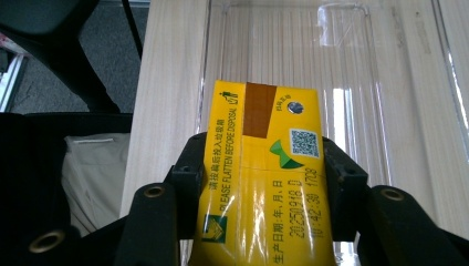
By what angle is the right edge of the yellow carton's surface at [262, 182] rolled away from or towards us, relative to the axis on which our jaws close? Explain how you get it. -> Normal (right, down, forward): [-0.01, -0.41, -0.91]
Line between the fingertips: [1.00, 0.01, 0.01]
Result: Towards us by 1 degree
